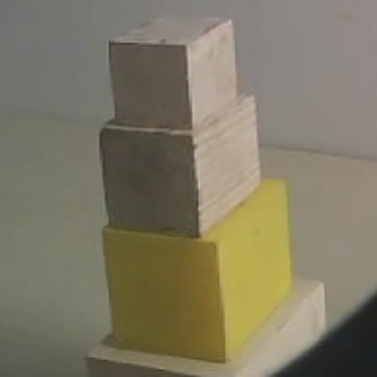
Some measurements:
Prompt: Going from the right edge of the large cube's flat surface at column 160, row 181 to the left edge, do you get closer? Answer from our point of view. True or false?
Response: false

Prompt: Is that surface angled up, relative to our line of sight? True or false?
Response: false

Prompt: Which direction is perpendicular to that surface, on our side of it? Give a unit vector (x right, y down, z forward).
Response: [-0.59, 0.43, -0.69]

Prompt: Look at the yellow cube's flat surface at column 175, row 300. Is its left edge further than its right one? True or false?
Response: true

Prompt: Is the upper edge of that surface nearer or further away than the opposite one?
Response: nearer

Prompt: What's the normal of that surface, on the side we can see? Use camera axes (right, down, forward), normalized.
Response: [-0.58, 0.37, -0.73]

